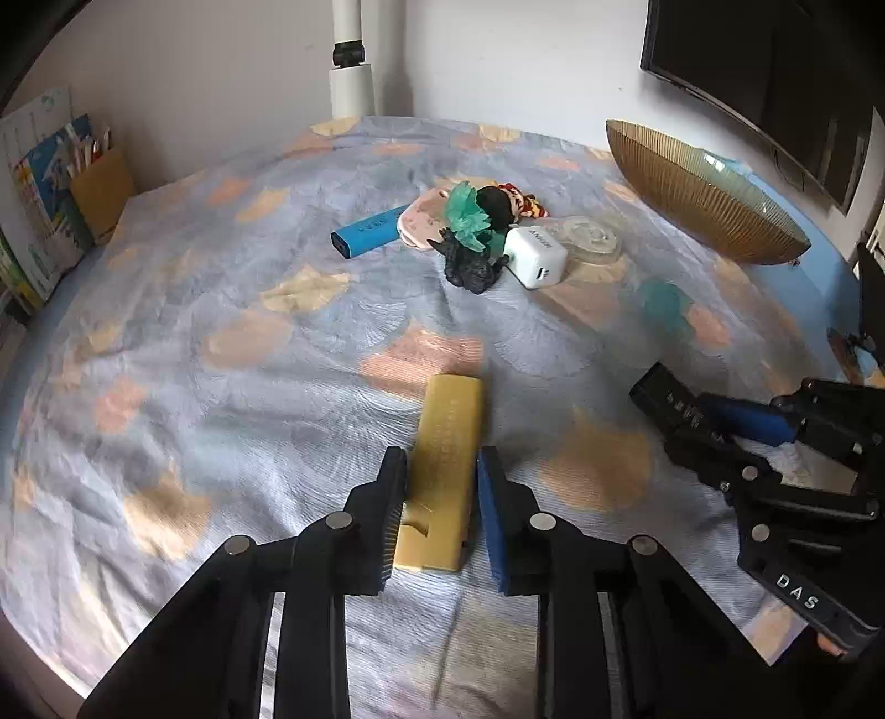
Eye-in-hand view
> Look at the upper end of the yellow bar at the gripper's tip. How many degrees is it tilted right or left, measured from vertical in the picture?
8 degrees right.
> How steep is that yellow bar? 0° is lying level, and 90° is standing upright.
2 degrees.
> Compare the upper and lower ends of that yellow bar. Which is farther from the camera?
The upper end.
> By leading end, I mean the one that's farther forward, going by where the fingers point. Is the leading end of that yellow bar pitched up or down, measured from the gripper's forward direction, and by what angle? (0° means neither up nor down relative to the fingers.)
41 degrees up.
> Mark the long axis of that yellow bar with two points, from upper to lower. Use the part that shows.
(456,373) and (427,574)
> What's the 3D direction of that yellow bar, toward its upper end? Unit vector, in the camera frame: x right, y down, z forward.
(0.13, -0.81, 0.58)
